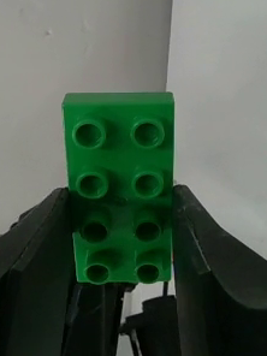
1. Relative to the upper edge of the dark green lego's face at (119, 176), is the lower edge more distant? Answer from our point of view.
yep
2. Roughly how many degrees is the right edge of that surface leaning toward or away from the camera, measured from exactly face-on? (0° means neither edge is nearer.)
toward the camera by 2°
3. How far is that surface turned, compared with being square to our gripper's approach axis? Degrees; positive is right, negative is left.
0
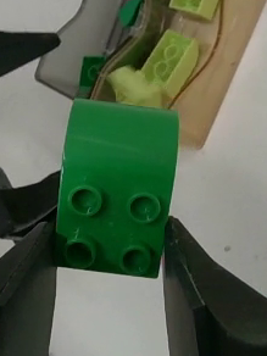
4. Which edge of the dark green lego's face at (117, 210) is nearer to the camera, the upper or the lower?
the upper edge
